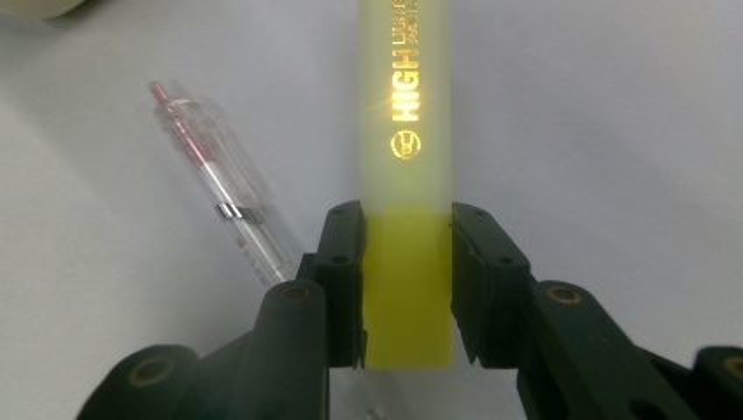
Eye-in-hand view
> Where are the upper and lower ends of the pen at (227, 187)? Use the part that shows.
(162, 79) and (285, 283)
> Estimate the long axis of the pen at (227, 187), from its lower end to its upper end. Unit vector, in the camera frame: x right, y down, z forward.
(-0.55, -0.82, 0.15)
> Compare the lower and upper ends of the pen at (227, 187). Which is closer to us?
The lower end
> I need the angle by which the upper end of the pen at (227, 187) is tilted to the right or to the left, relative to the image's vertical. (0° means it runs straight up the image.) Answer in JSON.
{"direction": "left", "degrees": 31}
